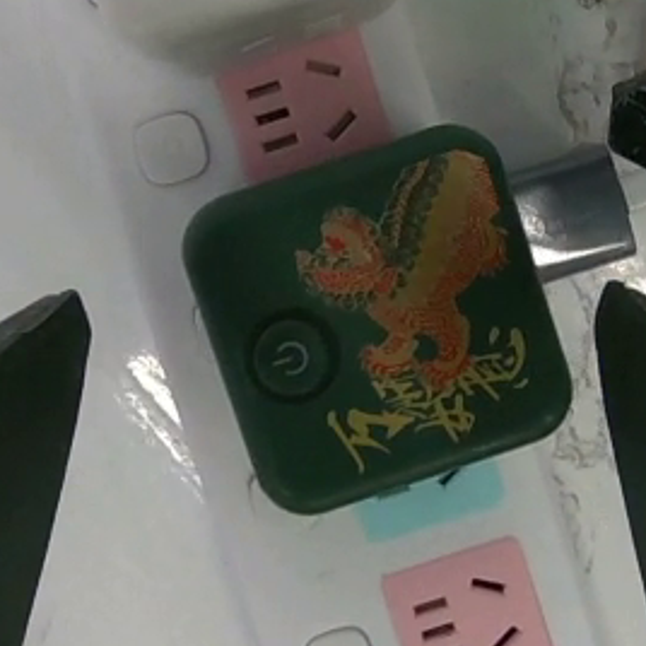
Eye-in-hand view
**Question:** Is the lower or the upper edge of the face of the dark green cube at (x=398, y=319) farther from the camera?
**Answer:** Lower.

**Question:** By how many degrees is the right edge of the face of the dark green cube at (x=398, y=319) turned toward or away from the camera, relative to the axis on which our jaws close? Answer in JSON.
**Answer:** {"direction": "away", "degrees": 2}

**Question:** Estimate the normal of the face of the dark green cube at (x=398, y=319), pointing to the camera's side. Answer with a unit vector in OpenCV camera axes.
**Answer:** (0.00, 0.16, -0.99)

